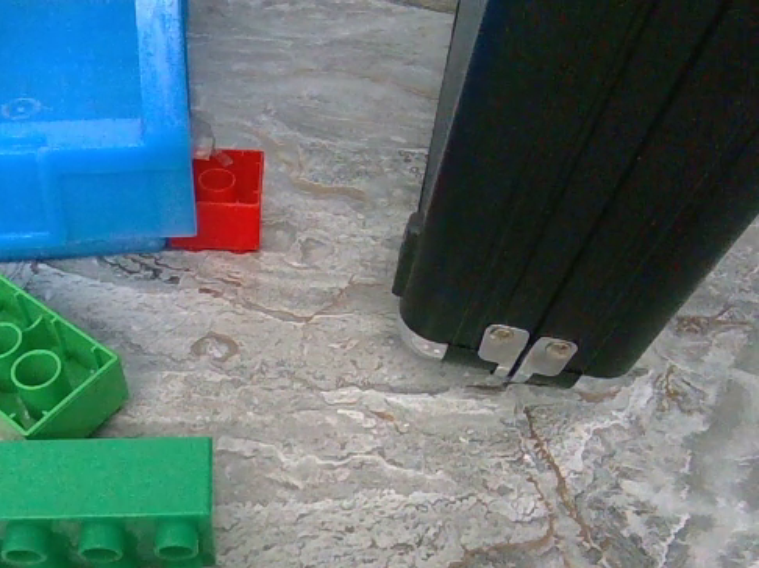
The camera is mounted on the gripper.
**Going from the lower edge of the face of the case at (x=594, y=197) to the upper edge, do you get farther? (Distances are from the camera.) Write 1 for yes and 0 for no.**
0

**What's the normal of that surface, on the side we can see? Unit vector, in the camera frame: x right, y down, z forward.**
x=-0.14, y=0.70, z=-0.70

